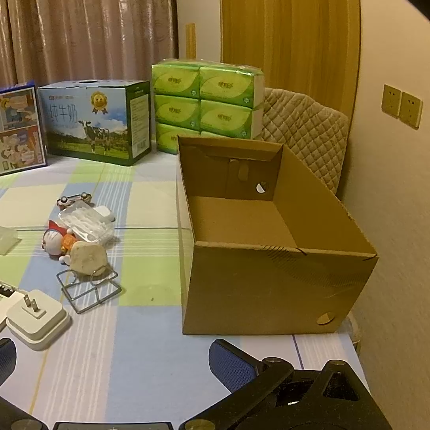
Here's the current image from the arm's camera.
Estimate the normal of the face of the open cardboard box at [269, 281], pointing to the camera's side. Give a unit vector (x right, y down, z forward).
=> (0.13, 0.51, -0.85)
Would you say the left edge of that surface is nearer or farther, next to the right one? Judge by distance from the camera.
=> Nearer.
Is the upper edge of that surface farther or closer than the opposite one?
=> Closer.
